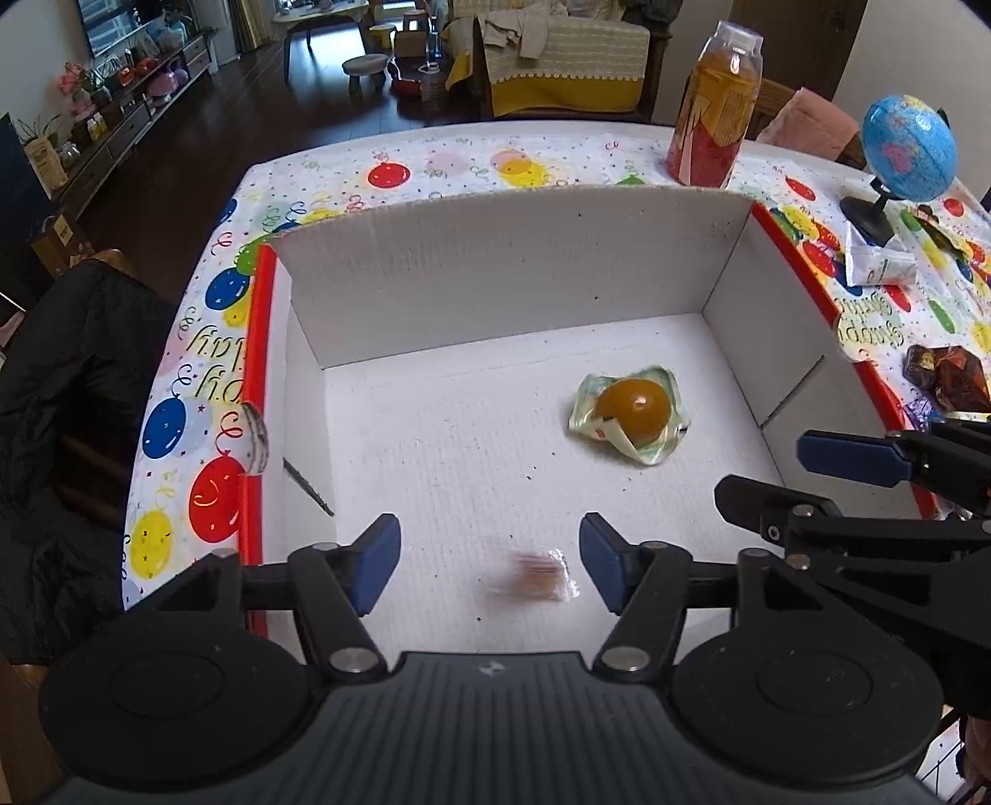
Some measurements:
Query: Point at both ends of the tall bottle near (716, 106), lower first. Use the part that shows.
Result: (690, 187) and (739, 26)
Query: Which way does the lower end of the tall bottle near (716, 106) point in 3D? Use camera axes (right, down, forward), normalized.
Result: [-0.09, 0.61, 0.79]
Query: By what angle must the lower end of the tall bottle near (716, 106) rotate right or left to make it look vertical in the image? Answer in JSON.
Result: {"turn": "right", "degrees": 17}
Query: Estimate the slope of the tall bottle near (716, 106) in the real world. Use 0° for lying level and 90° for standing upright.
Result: 82 degrees.
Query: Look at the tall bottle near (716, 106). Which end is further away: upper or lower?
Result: The lower end.
